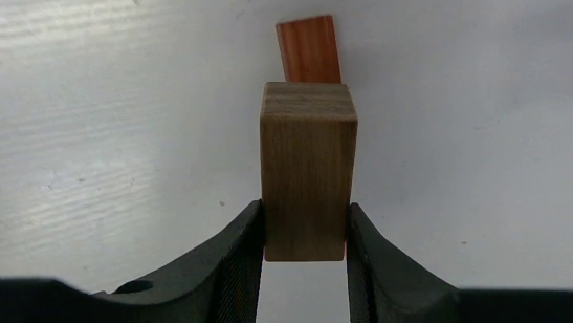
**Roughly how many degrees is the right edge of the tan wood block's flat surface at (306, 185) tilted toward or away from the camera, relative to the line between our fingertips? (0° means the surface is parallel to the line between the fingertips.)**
3 degrees away from the camera

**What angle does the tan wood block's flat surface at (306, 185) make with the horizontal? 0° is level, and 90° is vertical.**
16 degrees

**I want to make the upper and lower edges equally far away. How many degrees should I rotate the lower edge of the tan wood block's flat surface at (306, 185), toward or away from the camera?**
turn it 33 degrees toward the camera

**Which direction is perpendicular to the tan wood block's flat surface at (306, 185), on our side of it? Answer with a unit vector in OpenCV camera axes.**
x=-0.04, y=0.49, z=-0.87

